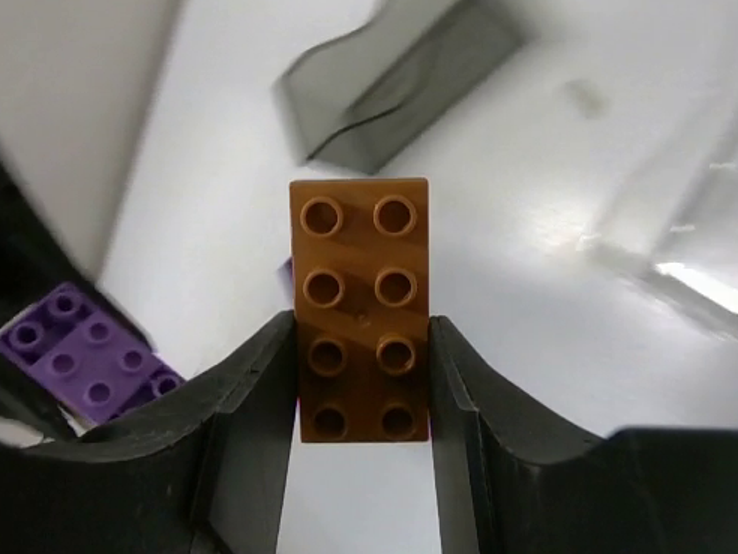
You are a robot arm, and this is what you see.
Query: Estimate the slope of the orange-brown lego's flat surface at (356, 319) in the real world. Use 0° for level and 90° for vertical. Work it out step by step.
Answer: Normal (right, down, forward): (-0.09, 0.13, -0.99)
Up: (-0.69, -0.12, -0.71)
Result: 41 deg
